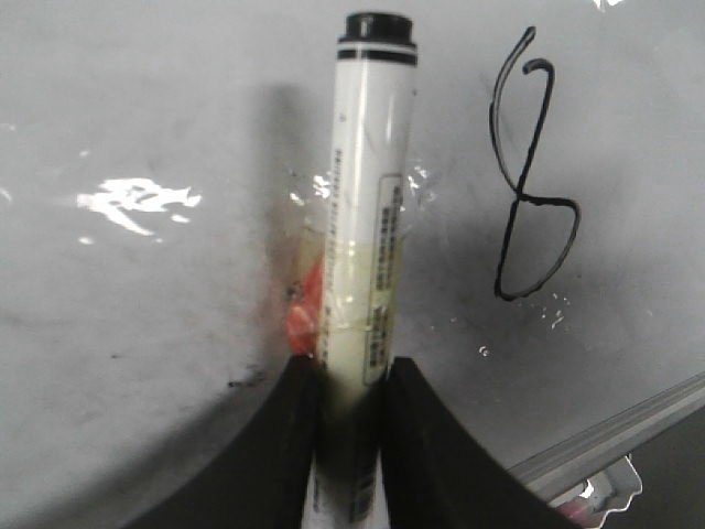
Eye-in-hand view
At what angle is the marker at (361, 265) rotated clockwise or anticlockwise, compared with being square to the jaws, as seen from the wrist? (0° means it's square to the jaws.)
1° clockwise.

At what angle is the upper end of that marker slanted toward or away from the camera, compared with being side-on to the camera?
19° toward.

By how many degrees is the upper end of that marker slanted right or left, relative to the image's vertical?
4° right.

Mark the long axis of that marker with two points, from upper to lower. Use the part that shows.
(379, 13) and (342, 527)

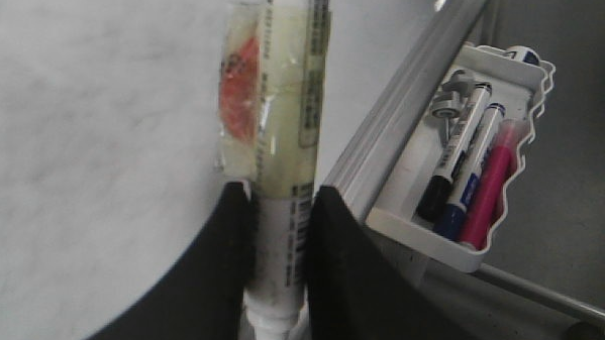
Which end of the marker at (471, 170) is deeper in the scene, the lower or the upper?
Upper.

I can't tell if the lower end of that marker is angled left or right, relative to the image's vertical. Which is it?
Left.

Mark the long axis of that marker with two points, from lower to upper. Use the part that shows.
(445, 237) and (498, 103)

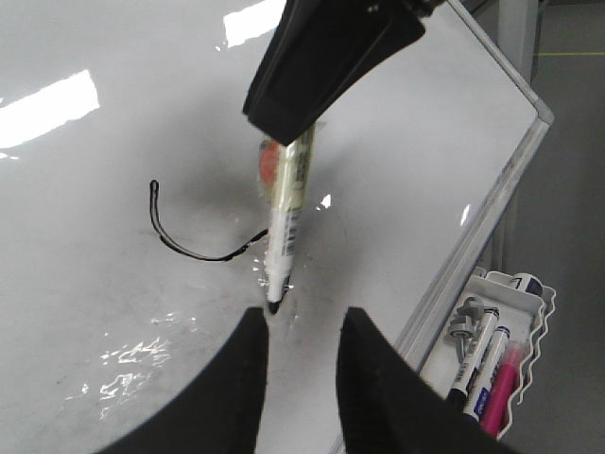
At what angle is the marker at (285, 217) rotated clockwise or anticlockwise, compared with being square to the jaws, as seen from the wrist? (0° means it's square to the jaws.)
7° clockwise.

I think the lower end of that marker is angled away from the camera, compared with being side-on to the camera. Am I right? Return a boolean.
True

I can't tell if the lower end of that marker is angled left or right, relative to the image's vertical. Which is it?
Left.

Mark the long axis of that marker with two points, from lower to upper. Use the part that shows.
(270, 313) and (300, 122)

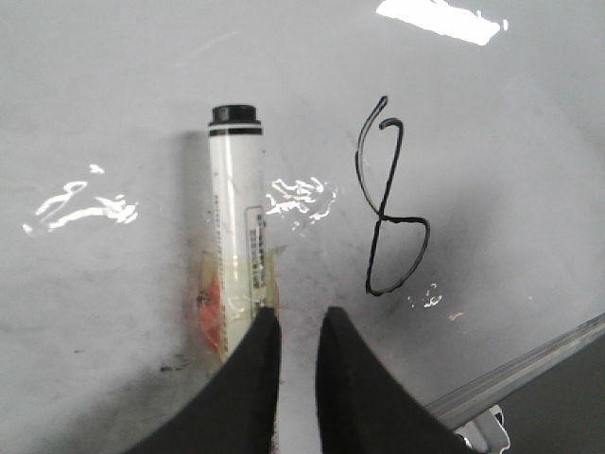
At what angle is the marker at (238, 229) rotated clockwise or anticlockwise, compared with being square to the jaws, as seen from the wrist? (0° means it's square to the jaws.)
3° anticlockwise.

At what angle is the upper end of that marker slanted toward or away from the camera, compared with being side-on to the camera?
9° toward.

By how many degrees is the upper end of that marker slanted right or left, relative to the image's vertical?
1° left.

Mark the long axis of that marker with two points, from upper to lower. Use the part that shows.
(235, 105) and (241, 358)

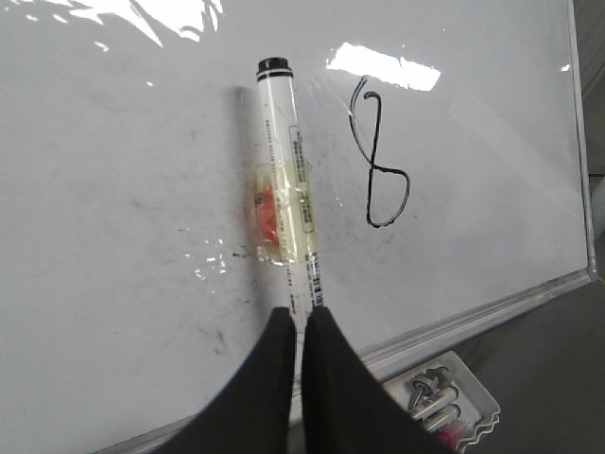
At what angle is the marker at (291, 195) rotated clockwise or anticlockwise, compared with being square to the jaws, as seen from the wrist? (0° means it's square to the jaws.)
11° anticlockwise.

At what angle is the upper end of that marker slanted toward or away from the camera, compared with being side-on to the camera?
2° toward.

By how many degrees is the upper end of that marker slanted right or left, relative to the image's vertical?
8° left.

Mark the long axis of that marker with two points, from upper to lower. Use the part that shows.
(271, 57) and (311, 330)

